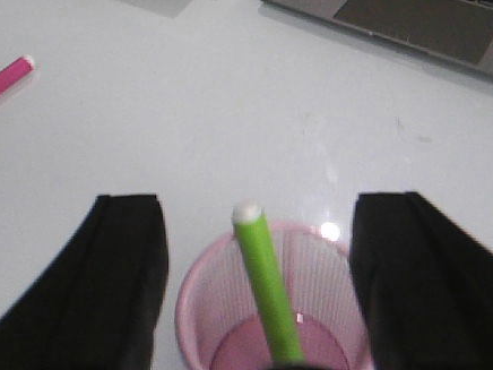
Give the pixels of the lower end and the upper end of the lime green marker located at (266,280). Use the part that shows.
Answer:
(290,365) and (245,203)
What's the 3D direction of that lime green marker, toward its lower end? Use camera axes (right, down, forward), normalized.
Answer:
[0.24, 0.87, 0.43]
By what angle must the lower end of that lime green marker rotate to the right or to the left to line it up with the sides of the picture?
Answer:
Turn it 15° left.
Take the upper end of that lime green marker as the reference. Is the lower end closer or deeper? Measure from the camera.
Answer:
Deeper.
